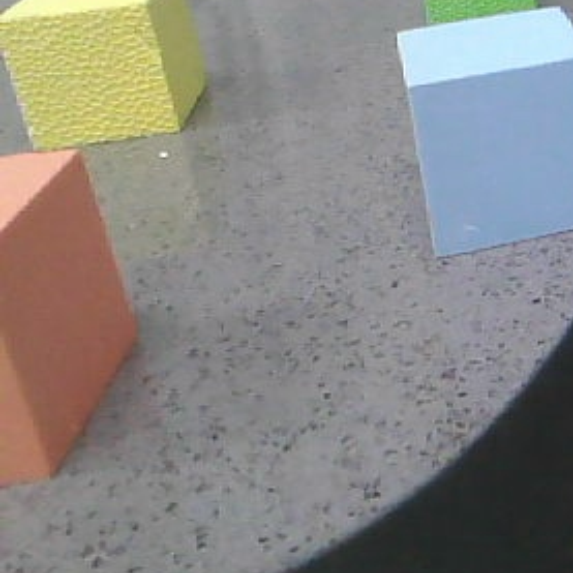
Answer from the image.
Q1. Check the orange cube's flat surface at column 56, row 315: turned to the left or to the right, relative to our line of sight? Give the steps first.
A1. Normal (right, down, forward): (0.96, -0.07, -0.29)
Result: Right.

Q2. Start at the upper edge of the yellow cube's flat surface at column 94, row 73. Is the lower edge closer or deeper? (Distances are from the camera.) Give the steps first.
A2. Normal (right, down, forward): (-0.05, 0.53, -0.85)
Result: Deeper.

